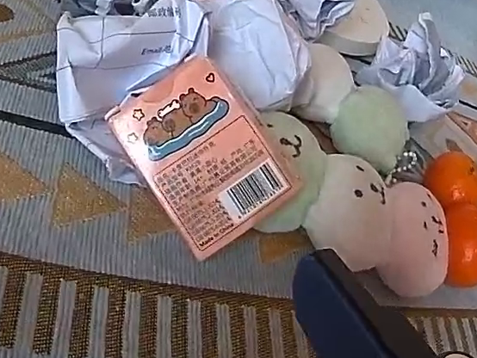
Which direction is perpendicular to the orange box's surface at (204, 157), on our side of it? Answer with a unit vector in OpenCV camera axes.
(0.12, -0.06, -0.99)

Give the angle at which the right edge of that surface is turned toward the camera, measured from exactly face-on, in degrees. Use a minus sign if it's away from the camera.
-3

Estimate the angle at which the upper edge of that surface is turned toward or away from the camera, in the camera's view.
6° away

